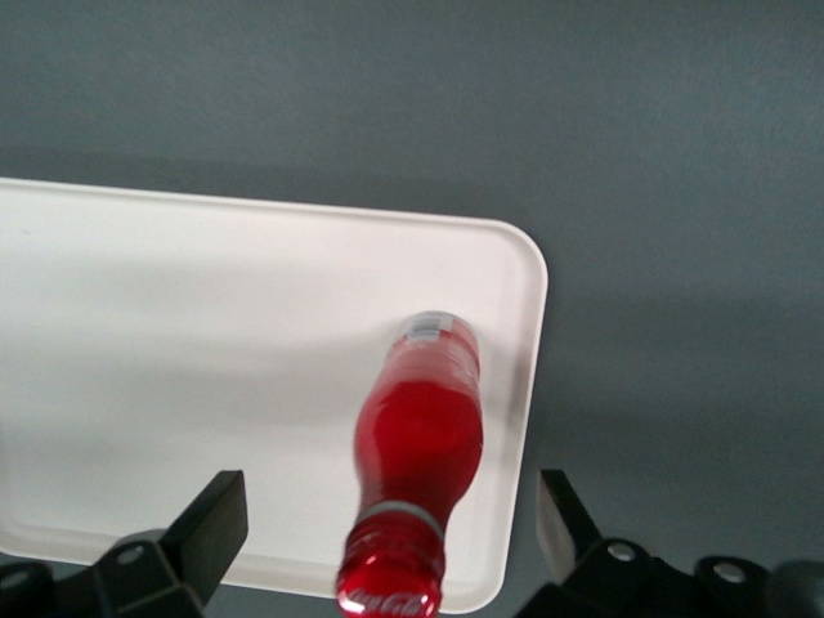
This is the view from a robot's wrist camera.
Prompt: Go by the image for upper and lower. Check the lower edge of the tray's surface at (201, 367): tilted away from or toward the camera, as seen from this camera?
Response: Away from the camera

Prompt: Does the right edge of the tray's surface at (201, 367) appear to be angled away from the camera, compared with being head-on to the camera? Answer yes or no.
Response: No

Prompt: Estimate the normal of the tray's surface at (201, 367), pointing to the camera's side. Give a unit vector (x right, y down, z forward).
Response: [-0.08, 0.23, -0.97]

